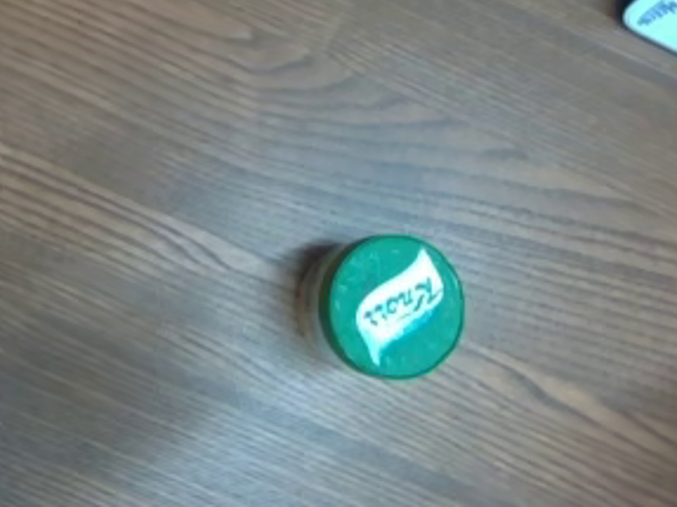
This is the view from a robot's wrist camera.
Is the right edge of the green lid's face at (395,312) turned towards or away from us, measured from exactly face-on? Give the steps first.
Normal (right, down, forward): x=0.23, y=-0.05, z=-0.97
Result: Away.
